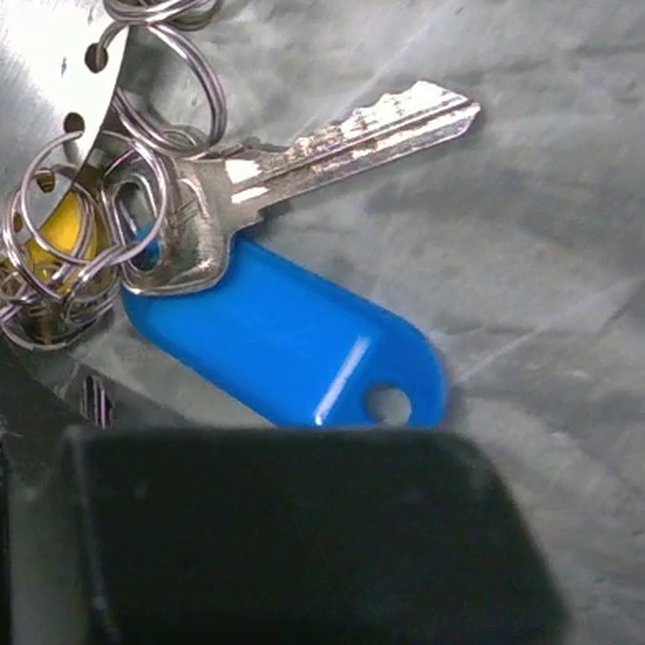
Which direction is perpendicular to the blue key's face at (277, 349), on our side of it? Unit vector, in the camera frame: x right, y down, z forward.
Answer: x=-0.30, y=0.21, z=-0.93
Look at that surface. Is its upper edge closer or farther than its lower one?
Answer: closer
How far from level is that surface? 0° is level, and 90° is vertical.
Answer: 7°
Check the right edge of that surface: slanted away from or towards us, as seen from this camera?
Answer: towards
